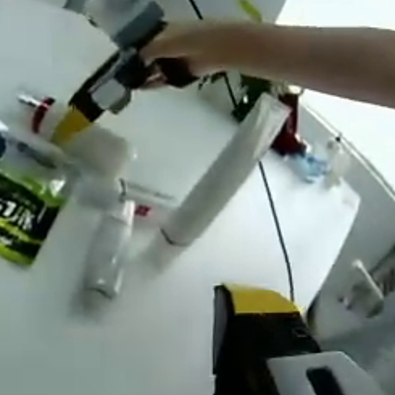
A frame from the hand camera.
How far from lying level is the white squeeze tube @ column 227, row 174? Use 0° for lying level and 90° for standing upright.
88 degrees

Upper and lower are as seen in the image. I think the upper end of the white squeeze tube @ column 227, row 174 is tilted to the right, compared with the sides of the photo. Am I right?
yes

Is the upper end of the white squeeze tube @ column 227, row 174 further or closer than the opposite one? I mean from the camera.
closer

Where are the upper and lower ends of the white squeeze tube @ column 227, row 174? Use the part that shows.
column 278, row 100 and column 168, row 244

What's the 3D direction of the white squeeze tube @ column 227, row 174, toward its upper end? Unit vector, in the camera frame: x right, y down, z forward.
[0.60, -0.71, -0.38]

